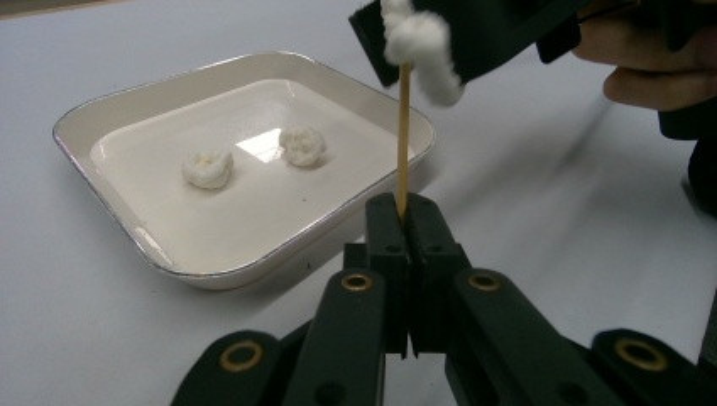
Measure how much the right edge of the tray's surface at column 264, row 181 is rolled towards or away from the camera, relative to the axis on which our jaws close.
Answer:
3° away.
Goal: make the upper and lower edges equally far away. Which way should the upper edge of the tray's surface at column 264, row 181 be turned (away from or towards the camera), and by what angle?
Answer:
Turn it 49° towards the camera.
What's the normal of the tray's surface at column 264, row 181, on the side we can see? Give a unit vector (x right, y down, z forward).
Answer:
(0.06, -0.72, -0.70)
